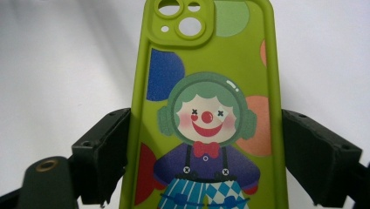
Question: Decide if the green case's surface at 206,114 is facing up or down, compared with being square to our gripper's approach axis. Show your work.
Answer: Normal (right, down, forward): x=-0.01, y=-0.25, z=-0.97
Fingers: x=0.00, y=-0.31, z=0.95
Result: Up.

